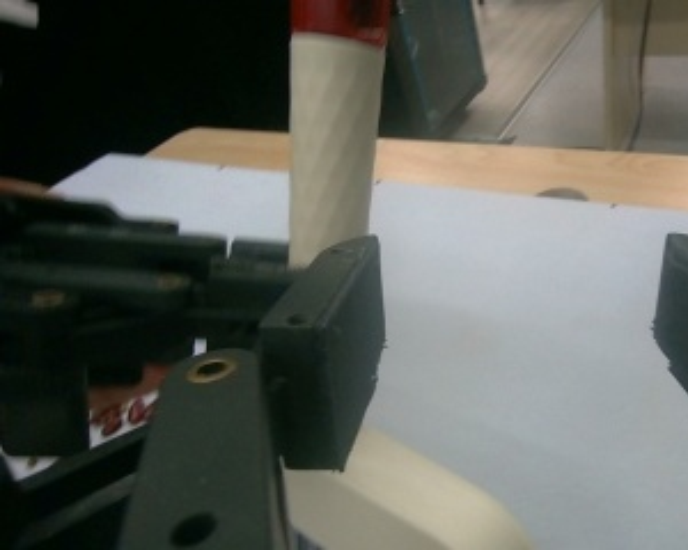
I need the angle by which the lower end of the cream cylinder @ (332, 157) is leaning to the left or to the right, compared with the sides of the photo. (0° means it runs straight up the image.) left by 6°
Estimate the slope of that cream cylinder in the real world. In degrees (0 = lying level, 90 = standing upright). 56°
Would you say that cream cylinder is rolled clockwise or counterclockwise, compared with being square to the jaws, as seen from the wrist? CW
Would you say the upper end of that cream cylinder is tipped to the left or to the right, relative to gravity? right
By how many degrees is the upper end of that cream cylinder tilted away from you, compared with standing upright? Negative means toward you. 18
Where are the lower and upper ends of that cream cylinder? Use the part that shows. (322, 267) and (344, 38)
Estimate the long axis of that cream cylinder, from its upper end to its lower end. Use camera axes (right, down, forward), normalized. [-0.10, 0.95, 0.31]
